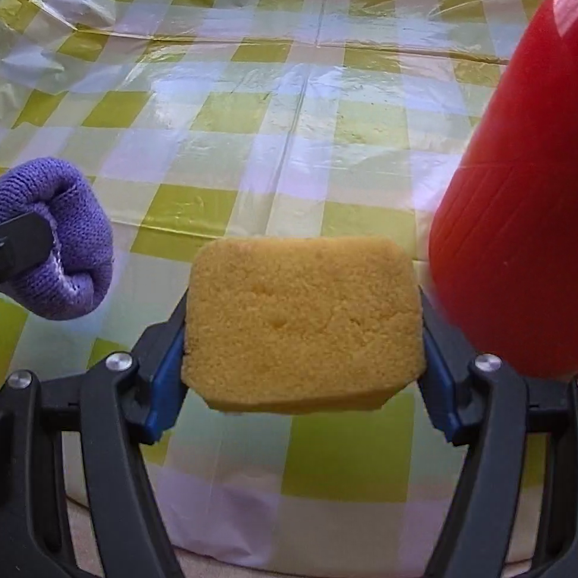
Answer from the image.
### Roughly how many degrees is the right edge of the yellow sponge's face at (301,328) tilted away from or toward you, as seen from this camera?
0°

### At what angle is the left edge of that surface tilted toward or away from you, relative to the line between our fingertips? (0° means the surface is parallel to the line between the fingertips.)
0°

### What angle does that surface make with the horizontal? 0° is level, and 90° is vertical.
6°

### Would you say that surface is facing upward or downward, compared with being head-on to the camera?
up

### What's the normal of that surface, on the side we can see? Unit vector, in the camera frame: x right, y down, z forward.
[-0.04, -0.34, -0.94]

